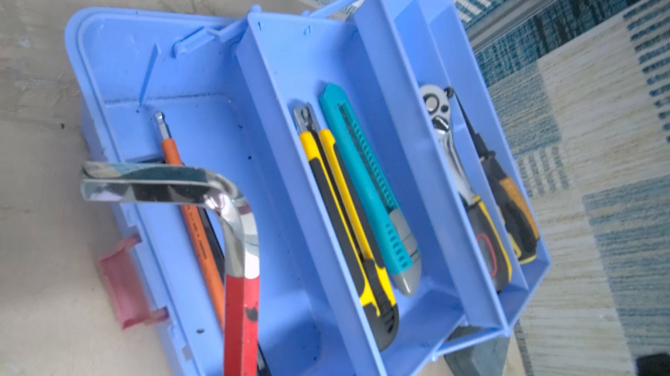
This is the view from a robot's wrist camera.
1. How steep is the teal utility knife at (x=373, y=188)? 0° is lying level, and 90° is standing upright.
2°.
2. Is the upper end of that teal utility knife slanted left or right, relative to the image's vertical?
Left.
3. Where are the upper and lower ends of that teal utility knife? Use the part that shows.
(x=325, y=85) and (x=420, y=293)
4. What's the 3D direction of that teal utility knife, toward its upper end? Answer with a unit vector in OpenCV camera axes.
(-0.44, -0.90, 0.05)
